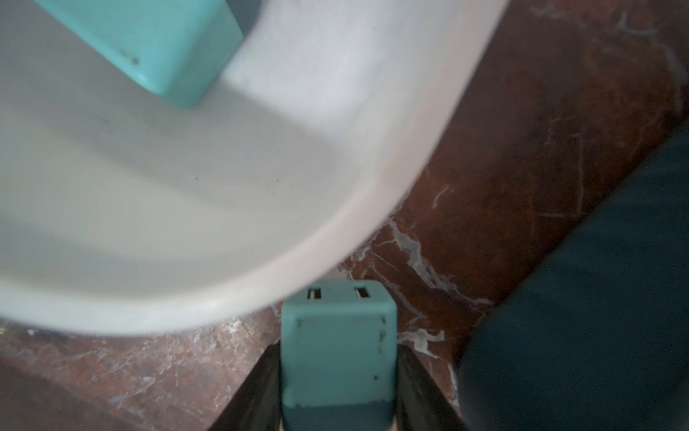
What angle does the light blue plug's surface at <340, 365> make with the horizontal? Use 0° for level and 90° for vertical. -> 7 deg
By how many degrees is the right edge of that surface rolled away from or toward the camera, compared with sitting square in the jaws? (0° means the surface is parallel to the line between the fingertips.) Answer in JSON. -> {"direction": "away", "degrees": 7}
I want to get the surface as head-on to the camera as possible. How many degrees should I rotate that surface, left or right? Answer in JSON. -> {"turn": "left", "degrees": 9}
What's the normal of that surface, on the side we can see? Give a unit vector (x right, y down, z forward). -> x=0.15, y=-0.01, z=-0.99
